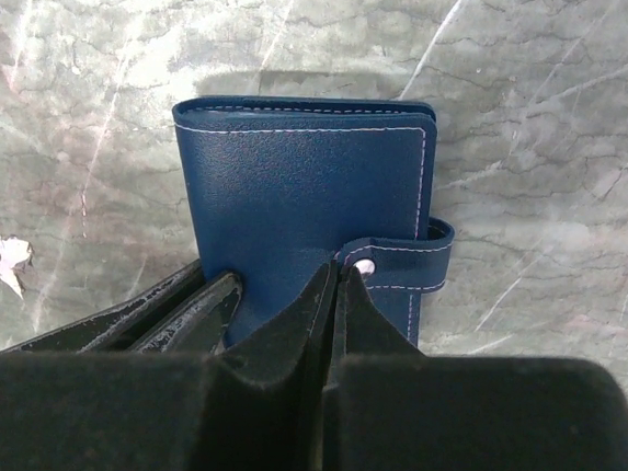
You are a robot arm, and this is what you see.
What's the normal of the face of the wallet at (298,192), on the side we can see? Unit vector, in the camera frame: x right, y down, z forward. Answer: x=-0.11, y=0.58, z=-0.81
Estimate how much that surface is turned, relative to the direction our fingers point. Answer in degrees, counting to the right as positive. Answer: -2
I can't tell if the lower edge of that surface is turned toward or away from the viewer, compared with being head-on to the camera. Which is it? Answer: away from the viewer
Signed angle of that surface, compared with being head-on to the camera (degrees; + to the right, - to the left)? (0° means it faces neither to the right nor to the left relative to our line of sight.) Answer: -9
